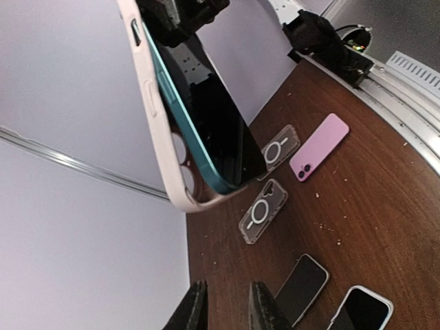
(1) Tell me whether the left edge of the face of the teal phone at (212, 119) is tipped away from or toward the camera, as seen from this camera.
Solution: toward
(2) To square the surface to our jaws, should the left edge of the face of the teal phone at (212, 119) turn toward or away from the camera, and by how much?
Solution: turn it 51 degrees away from the camera
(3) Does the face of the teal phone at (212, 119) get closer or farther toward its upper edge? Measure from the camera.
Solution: farther
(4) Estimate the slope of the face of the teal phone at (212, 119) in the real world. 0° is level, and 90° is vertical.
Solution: 74 degrees
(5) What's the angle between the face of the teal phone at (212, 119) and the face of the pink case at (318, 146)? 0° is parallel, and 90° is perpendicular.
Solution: 75 degrees
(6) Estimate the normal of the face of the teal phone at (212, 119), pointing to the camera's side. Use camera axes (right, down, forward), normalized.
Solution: [0.76, -0.48, -0.44]
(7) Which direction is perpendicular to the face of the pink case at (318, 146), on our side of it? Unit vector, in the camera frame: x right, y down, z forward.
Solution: [-0.82, -0.34, -0.45]
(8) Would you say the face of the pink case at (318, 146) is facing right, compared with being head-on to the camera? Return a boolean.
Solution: false
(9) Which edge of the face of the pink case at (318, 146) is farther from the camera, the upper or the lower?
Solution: upper
